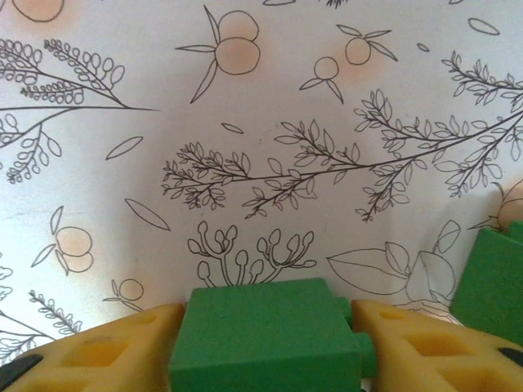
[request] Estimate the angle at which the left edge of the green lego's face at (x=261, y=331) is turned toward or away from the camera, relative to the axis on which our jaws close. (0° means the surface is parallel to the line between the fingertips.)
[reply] 2° away from the camera
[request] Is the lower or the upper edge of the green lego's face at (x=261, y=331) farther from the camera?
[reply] the upper edge
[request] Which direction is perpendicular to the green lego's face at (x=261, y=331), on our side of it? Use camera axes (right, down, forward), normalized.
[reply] (-0.05, -0.96, -0.28)
